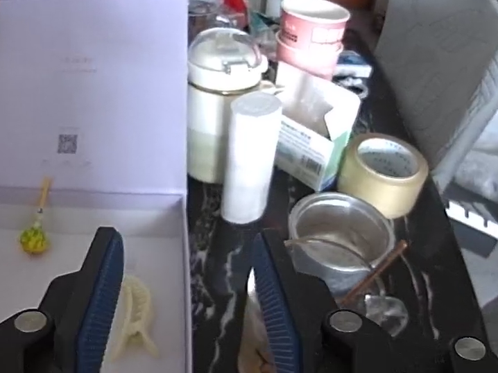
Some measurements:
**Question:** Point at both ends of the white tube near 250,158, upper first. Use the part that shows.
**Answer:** 258,91 and 241,224

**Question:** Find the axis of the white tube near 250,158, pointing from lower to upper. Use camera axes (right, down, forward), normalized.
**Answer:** (0.10, -0.78, -0.61)

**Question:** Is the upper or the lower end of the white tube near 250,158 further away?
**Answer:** Lower.

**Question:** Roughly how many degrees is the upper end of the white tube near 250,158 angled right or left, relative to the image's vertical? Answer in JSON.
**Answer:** {"direction": "right", "degrees": 7}

